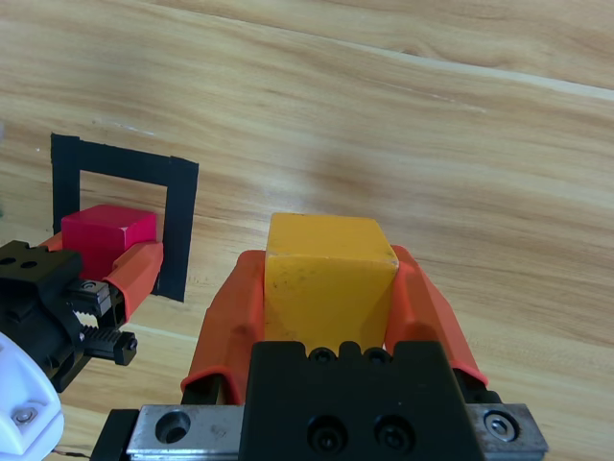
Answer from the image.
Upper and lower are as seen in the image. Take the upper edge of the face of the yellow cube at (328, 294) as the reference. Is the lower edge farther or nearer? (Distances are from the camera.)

farther

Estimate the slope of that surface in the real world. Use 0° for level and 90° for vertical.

10 degrees

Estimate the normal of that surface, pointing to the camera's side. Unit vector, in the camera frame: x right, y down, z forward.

x=0.01, y=0.39, z=-0.92

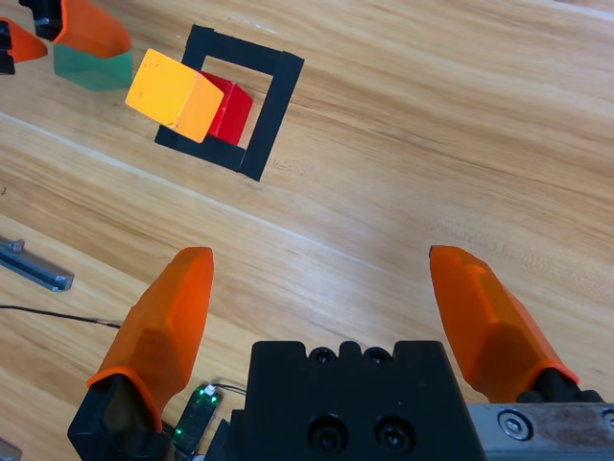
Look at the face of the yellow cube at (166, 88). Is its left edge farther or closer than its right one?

farther

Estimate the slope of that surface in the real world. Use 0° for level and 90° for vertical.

1 degree

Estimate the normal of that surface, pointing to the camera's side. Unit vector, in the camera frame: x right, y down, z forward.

x=-0.20, y=0.01, z=-0.98

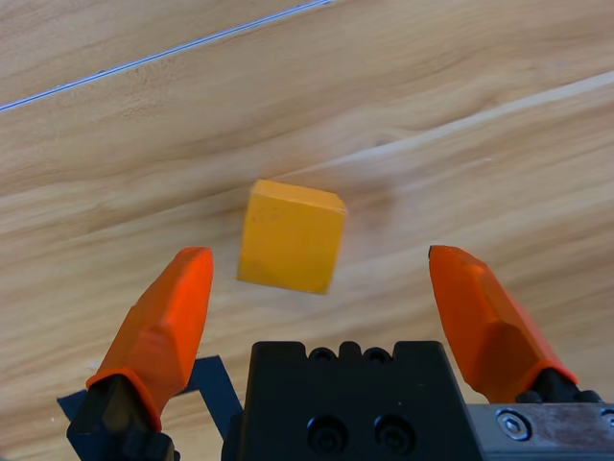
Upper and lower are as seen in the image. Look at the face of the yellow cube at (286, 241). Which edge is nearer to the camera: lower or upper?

the upper edge

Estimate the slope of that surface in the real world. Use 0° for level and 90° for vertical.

1 degree

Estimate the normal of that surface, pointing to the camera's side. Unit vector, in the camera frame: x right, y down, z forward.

x=0.02, y=0.28, z=-0.96

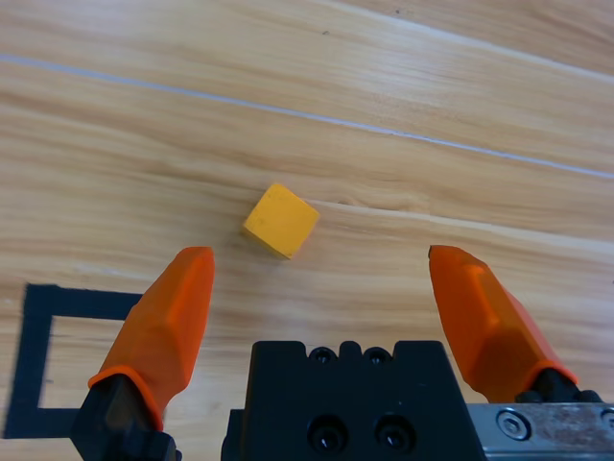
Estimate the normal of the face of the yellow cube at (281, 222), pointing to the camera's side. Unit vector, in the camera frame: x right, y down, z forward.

x=0.21, y=-0.09, z=-0.97

